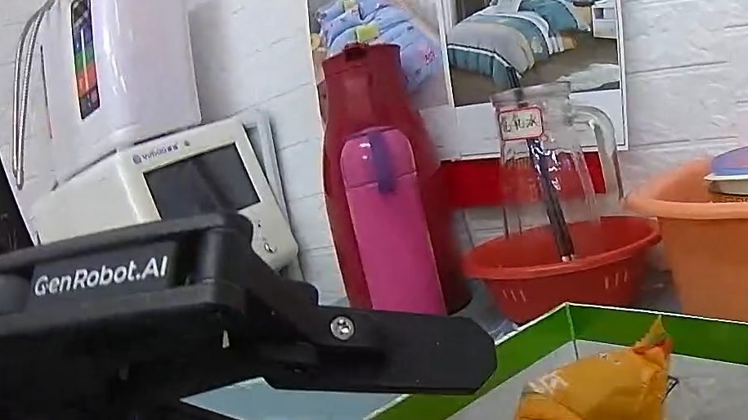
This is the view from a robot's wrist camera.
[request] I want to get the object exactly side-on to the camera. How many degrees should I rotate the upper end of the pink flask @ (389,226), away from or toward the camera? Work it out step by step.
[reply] Ends: upper (366,129); lower (415,322)
Axis, lower to upper (right, down, forward): (-0.26, -0.95, -0.16)
Result: Turn it away from the camera by 11 degrees
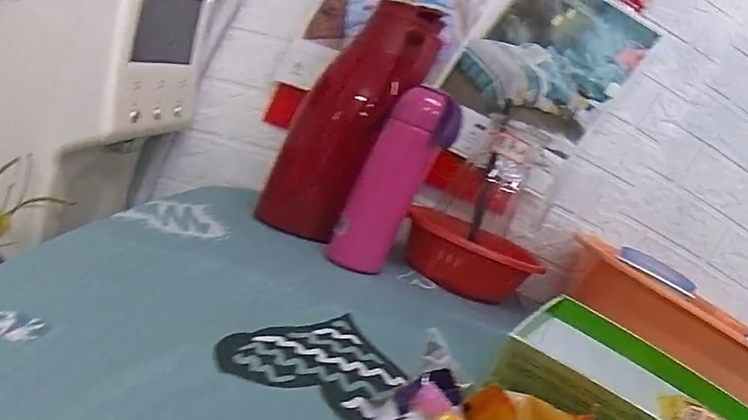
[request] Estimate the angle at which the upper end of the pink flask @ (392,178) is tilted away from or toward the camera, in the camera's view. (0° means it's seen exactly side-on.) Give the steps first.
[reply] Ends: upper (439,91); lower (351,270)
Axis, lower to upper (right, down, forward): (0.37, -0.91, -0.18)
Result: Toward the camera by 7 degrees
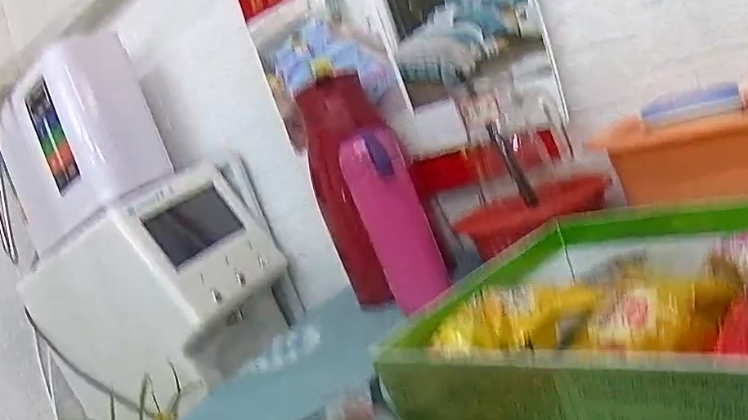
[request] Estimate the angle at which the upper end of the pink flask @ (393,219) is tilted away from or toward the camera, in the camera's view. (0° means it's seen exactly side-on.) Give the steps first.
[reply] Ends: upper (360,131); lower (427,308)
Axis, lower to upper (right, down, forward): (-0.36, -0.93, -0.10)
Result: Toward the camera by 8 degrees
